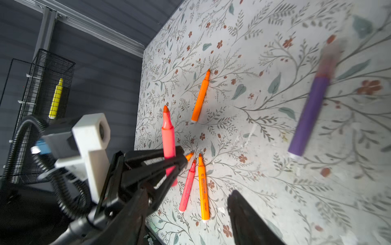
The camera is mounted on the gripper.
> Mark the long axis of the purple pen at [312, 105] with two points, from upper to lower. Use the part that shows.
[335, 40] and [294, 158]
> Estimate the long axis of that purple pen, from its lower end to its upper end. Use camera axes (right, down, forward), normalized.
(0.30, -0.95, -0.08)
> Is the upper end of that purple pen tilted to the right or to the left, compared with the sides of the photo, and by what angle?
right by 20 degrees
